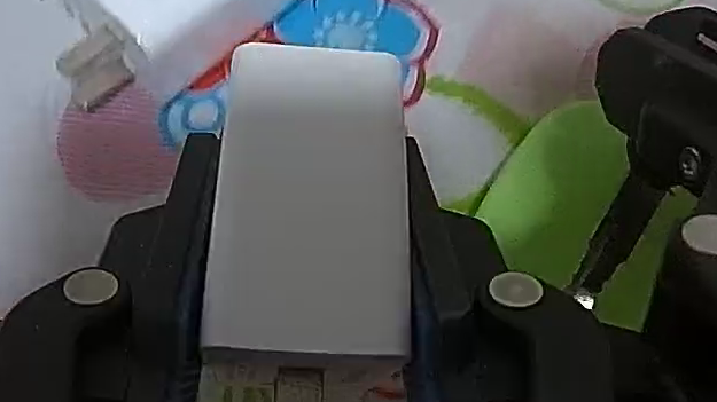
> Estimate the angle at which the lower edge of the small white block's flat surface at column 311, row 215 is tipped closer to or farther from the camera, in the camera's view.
Closer to the camera by 21 degrees.
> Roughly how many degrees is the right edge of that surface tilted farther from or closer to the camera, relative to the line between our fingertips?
Farther from the camera by 2 degrees.
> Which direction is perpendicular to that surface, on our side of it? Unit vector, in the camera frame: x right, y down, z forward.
[0.14, -0.38, -0.91]
